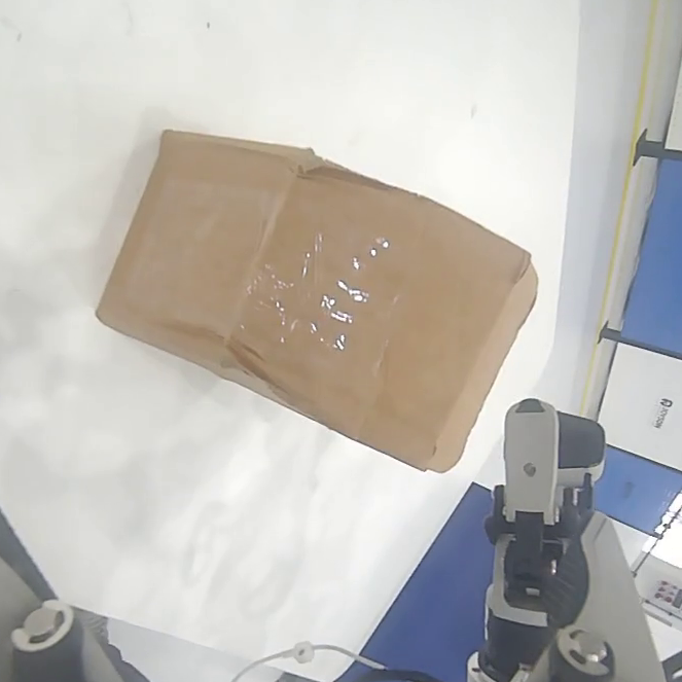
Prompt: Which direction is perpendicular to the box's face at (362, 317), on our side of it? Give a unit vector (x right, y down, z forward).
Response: (0.04, -0.09, -1.00)

